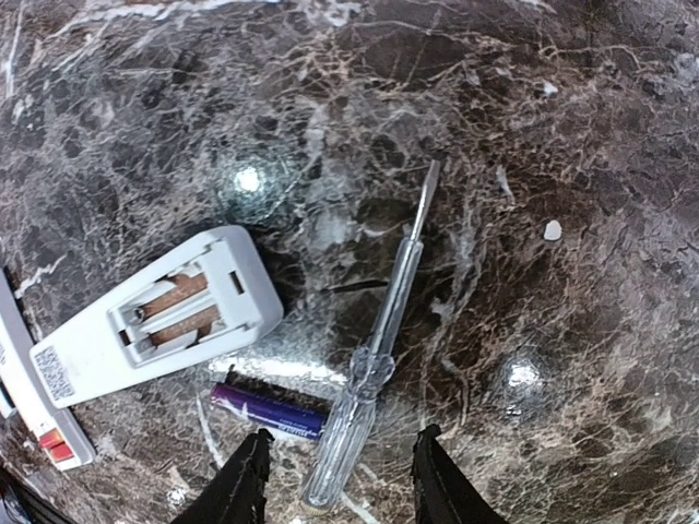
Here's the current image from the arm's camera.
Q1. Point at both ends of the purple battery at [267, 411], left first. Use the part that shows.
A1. [211, 391] and [323, 429]

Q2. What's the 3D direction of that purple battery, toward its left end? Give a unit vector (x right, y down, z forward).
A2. (-0.96, -0.22, 0.15)

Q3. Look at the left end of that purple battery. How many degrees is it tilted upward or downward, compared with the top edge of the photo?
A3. upward by 19 degrees

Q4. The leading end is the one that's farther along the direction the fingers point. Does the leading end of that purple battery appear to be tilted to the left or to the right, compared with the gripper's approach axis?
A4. to the left

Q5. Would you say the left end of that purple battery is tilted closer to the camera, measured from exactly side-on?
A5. no

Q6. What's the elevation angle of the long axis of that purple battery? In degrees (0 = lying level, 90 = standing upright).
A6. 3 degrees

